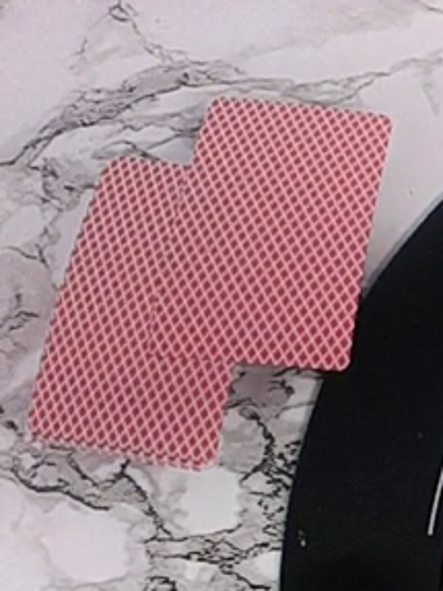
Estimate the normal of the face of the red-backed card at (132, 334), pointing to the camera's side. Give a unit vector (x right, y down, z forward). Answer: [-0.19, -0.32, -0.93]
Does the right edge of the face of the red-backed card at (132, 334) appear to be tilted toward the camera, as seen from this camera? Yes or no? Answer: Yes.
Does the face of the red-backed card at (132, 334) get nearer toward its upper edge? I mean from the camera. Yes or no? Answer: No.
